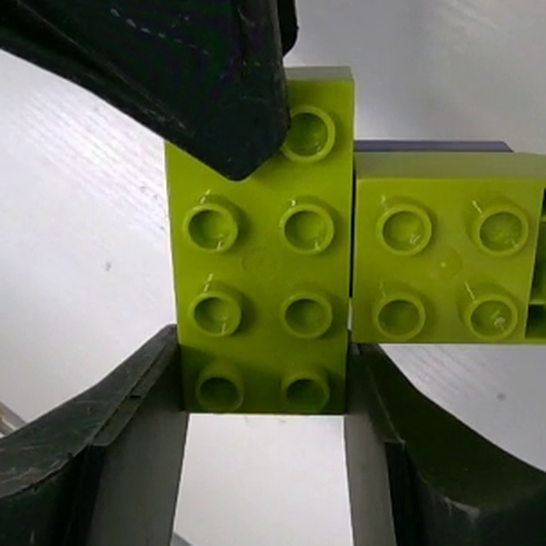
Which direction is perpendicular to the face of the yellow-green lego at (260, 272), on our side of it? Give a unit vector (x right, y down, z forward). [-0.05, 0.36, -0.93]
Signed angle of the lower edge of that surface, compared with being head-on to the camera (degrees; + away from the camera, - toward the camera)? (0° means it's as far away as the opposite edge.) 21
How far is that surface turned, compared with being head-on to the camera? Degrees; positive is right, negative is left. -4
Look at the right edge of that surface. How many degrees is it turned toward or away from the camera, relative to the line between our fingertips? Toward the camera by 1°.
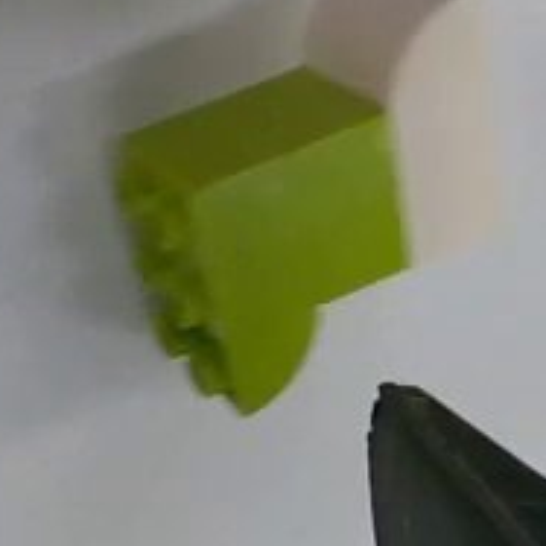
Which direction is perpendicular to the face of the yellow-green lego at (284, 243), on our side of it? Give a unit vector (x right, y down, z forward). [0.45, 0.37, -0.82]
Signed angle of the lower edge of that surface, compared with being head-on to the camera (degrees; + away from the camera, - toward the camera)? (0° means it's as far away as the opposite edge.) 23
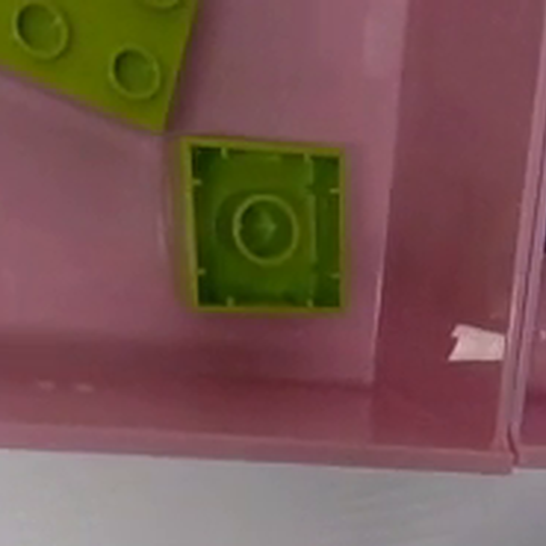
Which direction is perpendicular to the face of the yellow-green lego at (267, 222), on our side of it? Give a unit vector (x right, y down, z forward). [0.26, 0.06, -0.96]
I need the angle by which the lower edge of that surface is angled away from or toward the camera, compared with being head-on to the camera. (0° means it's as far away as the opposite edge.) Away from the camera by 2°.
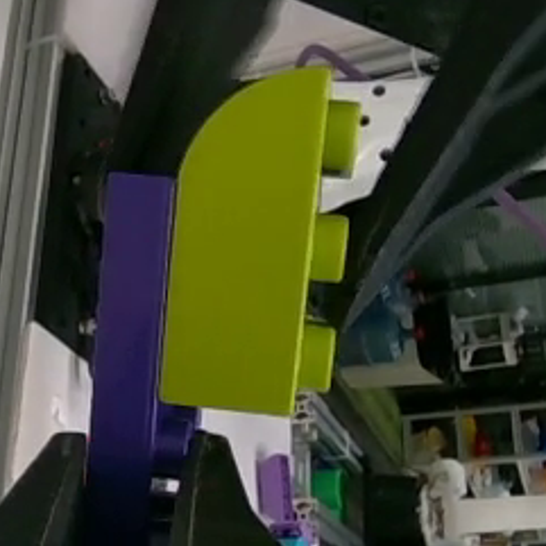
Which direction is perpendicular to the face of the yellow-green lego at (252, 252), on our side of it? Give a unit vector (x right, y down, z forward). [-0.07, -0.01, -1.00]
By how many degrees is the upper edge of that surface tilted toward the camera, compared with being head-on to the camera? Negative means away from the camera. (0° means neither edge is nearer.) -2
